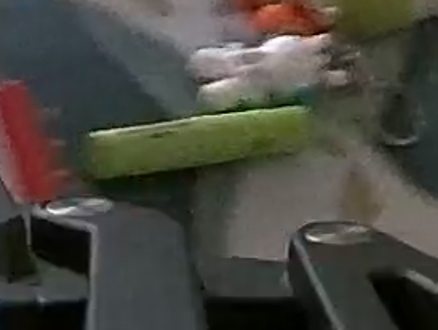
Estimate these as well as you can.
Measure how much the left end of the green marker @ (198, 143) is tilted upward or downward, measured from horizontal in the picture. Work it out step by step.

Ends: left (82, 161); right (313, 123)
Result: 9° downward.

